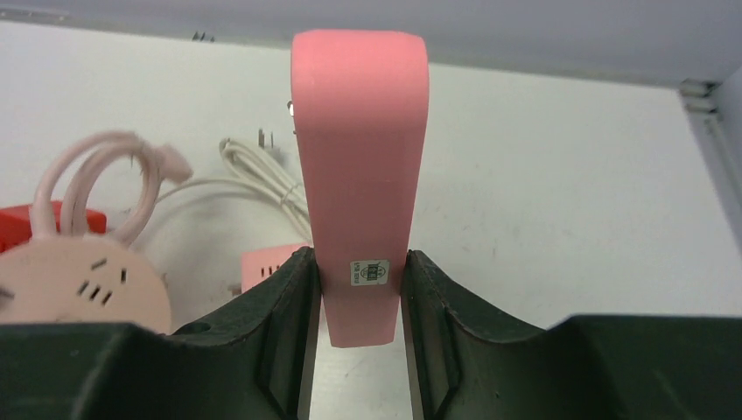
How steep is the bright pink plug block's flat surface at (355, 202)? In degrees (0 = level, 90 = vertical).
81 deg
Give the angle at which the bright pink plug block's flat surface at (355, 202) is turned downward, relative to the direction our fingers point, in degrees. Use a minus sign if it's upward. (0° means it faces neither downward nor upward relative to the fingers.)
1
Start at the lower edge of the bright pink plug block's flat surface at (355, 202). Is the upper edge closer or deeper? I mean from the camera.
Closer
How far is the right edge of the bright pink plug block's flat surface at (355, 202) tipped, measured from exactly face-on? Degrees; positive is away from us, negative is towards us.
2
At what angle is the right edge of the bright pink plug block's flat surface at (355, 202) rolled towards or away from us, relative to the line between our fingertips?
3 deg away
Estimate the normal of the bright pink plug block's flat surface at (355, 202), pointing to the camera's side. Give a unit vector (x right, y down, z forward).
[0.05, 0.77, -0.63]
